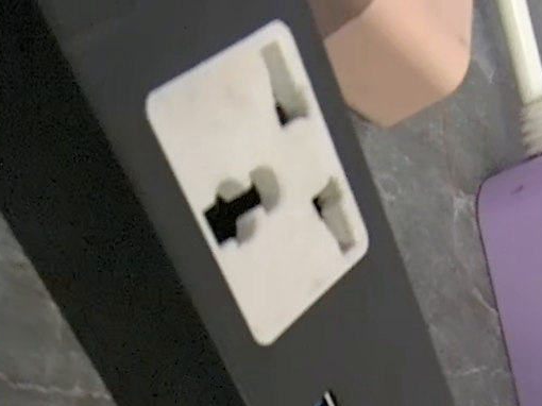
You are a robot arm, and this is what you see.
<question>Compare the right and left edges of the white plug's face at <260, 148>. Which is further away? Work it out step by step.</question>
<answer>Normal (right, down, forward): [0.68, -0.31, -0.66]
Result: Right</answer>
